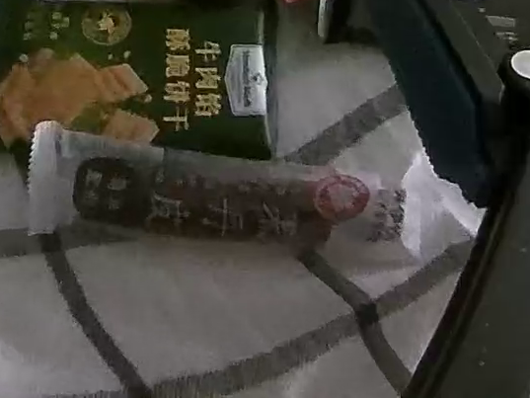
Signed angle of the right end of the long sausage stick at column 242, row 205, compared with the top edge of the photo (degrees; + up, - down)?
-7
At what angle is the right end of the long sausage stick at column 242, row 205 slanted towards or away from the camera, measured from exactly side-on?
8 deg away from the camera.
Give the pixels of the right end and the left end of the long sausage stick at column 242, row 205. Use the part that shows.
column 461, row 214 and column 26, row 162
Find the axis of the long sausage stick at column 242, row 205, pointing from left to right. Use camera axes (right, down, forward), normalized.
[0.98, 0.13, 0.15]
